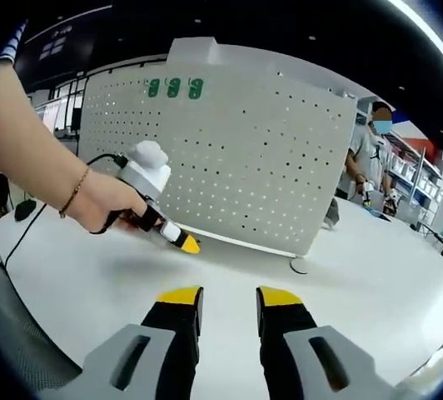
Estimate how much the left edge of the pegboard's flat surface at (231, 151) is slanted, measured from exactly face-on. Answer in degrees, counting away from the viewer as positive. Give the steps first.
Normal (right, down, forward): x=-0.22, y=0.35, z=-0.91
Result: 10
